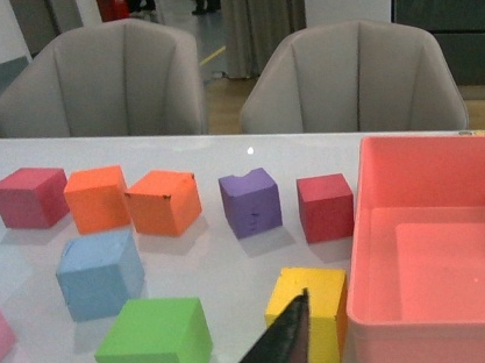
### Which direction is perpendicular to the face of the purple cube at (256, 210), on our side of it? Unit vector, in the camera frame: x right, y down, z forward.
(0.29, 0.43, -0.85)

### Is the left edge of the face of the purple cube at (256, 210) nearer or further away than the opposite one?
Nearer.

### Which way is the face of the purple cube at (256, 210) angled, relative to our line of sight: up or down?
Down.

